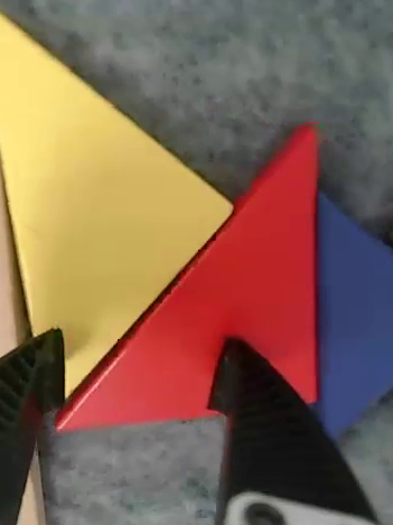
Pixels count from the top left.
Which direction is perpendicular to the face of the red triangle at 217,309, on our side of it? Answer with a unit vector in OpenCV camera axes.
x=0.18, y=0.35, z=-0.92
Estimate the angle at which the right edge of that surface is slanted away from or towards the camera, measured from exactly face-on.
away from the camera by 14 degrees
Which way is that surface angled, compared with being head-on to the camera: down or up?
down
